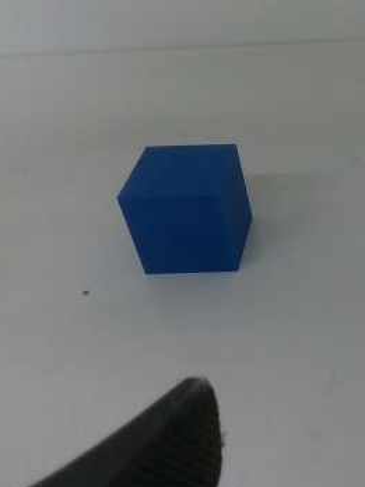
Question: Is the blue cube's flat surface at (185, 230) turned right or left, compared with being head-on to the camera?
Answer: left

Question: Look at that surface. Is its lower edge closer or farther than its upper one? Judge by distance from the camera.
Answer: farther

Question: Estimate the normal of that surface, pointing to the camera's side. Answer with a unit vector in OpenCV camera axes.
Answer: (-0.19, 0.66, -0.72)

